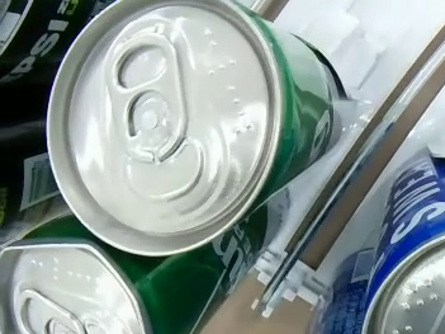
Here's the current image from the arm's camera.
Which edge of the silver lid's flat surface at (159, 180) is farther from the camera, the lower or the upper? lower
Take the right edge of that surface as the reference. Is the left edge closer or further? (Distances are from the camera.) further
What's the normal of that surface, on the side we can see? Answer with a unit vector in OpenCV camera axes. [-0.30, 0.11, -0.95]
